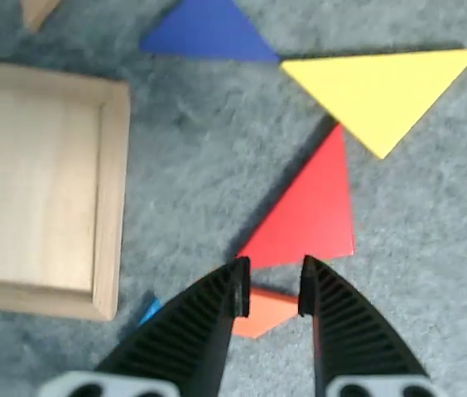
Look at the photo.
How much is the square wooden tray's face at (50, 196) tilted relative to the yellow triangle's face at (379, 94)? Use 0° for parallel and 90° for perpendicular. 0°
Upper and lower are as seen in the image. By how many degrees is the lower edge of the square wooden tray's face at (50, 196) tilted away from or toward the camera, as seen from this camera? away from the camera by 12°
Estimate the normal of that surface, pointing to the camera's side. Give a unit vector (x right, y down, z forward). x=-0.06, y=0.19, z=-0.98
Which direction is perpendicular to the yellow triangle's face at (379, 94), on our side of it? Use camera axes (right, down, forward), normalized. x=-0.06, y=0.19, z=-0.98
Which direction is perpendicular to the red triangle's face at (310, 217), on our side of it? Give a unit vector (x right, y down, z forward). x=-0.09, y=0.17, z=-0.98
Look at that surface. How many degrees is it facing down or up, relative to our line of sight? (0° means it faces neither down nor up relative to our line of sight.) down by 13°
